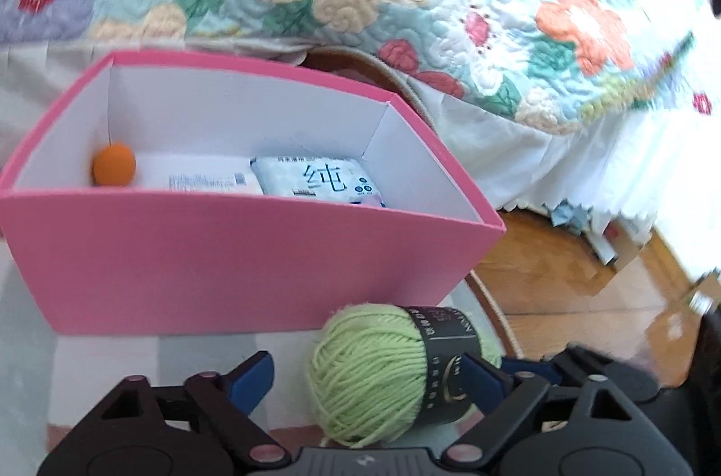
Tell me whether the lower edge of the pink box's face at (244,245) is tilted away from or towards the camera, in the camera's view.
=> away
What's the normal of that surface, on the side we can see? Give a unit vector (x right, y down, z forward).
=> [0.30, 0.73, -0.62]
